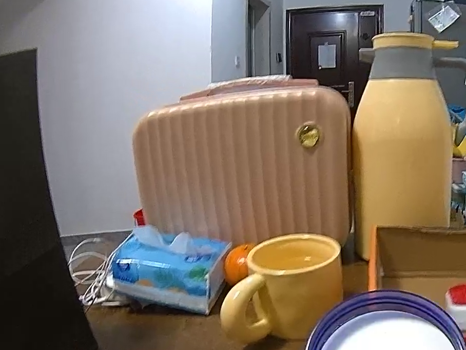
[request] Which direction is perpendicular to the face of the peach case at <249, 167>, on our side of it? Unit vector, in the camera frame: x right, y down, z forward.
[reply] (-0.29, 0.20, -0.94)
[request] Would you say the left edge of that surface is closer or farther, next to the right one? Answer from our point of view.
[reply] Farther.
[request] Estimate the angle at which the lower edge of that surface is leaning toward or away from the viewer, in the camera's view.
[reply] Away by 11 degrees.
